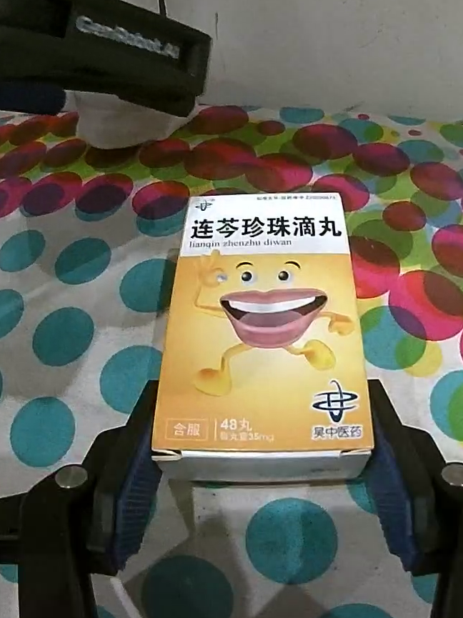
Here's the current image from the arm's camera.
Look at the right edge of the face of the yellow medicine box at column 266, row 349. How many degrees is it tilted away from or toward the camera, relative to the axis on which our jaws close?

0°

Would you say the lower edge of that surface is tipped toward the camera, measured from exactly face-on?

yes

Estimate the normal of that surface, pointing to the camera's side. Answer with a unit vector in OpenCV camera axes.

(-0.05, -0.53, -0.85)

